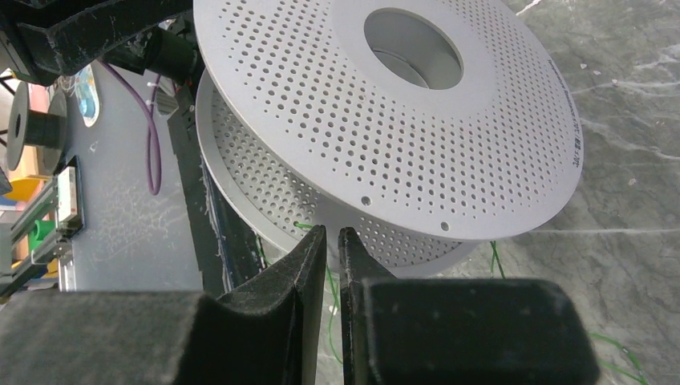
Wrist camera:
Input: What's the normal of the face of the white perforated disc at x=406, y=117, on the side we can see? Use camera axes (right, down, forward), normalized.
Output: x=0.34, y=-0.40, z=-0.85
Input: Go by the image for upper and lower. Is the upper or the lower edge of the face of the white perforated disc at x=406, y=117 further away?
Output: Upper
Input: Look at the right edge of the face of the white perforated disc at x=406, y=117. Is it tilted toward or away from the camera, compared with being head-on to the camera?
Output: Away
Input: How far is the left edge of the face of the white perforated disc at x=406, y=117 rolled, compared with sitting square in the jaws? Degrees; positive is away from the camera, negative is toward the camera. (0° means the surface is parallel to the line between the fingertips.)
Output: -21
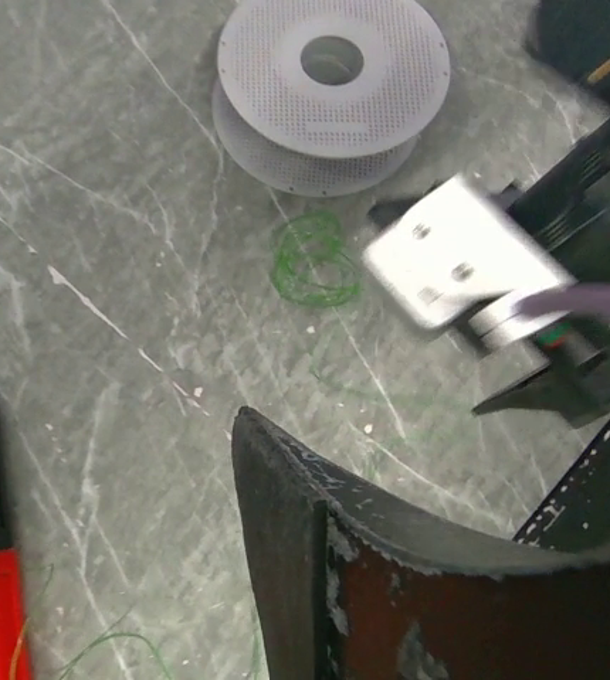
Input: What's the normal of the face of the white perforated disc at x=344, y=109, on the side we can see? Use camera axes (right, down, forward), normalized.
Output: x=0.22, y=-0.30, z=-0.93
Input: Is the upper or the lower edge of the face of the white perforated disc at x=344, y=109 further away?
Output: Upper
